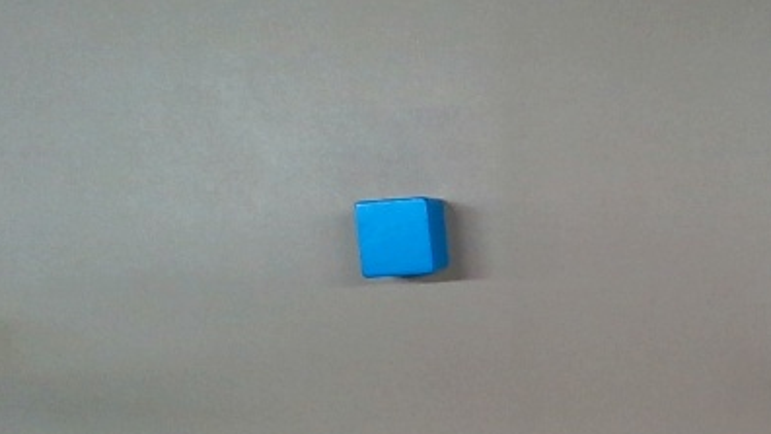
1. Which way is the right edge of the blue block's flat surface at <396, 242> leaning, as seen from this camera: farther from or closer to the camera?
closer to the camera
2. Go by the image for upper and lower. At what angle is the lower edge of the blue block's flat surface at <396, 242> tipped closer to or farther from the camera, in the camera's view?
3° farther from the camera
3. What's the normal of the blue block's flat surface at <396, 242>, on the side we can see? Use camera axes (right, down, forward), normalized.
x=-0.26, y=0.01, z=-0.96
